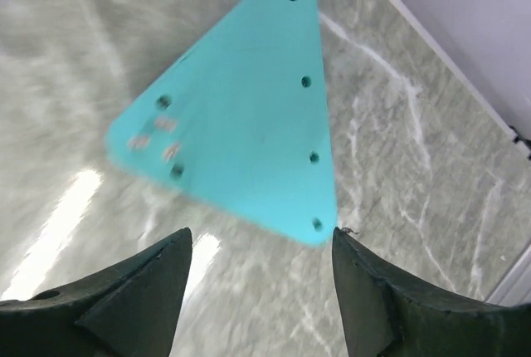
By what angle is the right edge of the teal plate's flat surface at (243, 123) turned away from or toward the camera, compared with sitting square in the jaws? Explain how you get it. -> Normal (right, down, forward): (0.32, 0.18, -0.93)
Line between the fingertips: (1.00, 0.00, -0.03)
Result: Away from the camera by 20 degrees.
